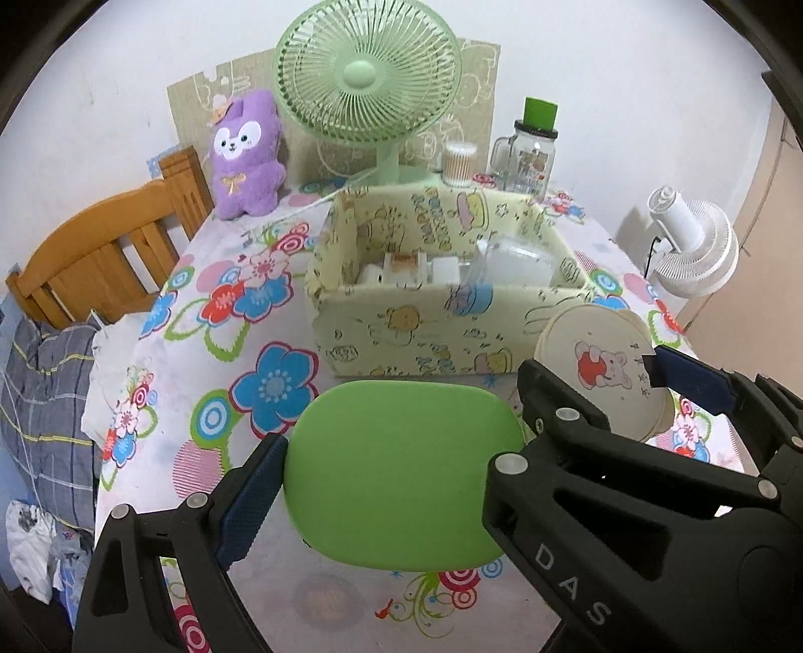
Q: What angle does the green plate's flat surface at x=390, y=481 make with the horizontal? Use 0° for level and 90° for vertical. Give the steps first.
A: Normal (right, down, forward): (0.00, -0.53, -0.85)
Up: (-0.01, -0.65, -0.76)
Result: 9 degrees.
